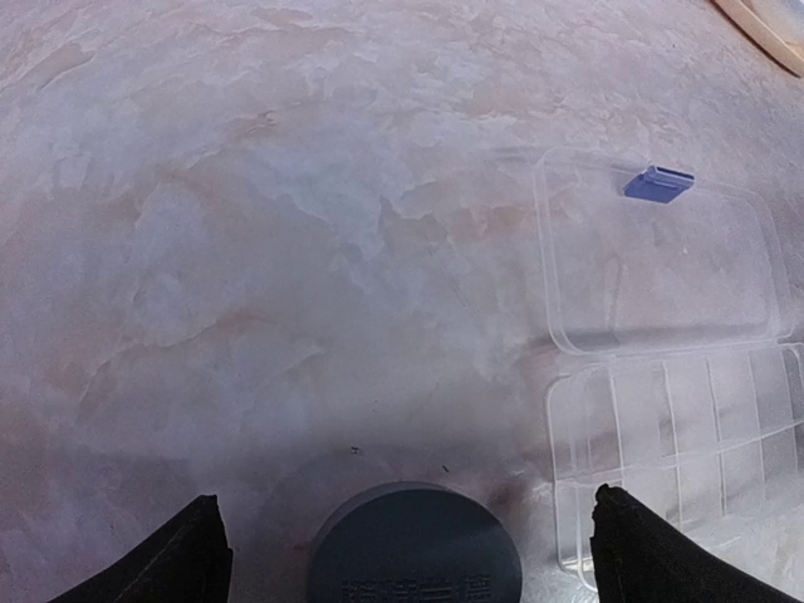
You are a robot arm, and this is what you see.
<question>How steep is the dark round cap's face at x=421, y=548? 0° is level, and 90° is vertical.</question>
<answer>6 deg</answer>
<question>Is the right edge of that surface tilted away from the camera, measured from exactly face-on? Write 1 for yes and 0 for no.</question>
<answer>1</answer>
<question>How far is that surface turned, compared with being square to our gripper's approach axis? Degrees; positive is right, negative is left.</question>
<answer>15</answer>
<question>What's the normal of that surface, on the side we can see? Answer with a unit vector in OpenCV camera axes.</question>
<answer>x=0.19, y=-0.25, z=-0.95</answer>
